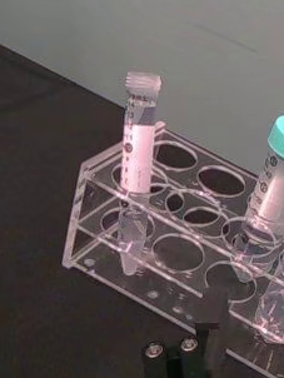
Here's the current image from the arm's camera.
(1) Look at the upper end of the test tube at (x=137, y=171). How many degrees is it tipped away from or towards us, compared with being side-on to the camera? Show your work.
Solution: Ends: upper (x=143, y=72); lower (x=130, y=274)
Axis, lower to upper (right, down, forward): x=0.04, y=-0.85, z=-0.52
Result: 31 degrees towards us
